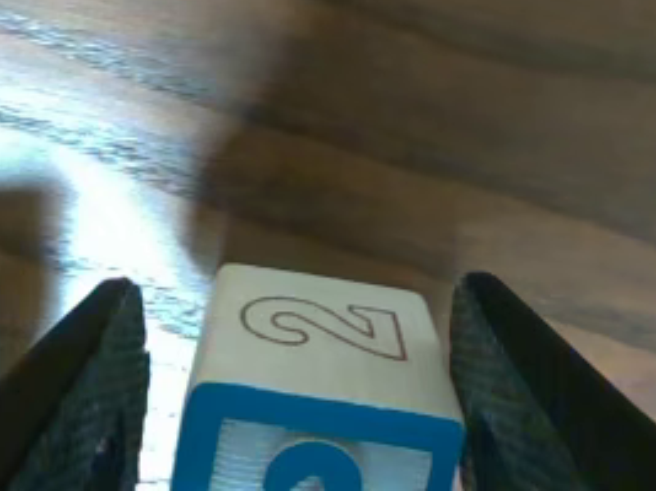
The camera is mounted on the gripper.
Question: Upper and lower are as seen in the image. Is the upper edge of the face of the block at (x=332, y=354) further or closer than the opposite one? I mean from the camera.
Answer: Further.

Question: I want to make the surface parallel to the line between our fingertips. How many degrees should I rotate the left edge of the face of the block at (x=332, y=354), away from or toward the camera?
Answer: Turn it 10 degrees away from the camera.

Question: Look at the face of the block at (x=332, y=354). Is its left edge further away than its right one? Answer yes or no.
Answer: No.

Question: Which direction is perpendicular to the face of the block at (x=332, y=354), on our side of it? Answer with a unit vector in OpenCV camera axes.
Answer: (0.19, -0.91, -0.37)

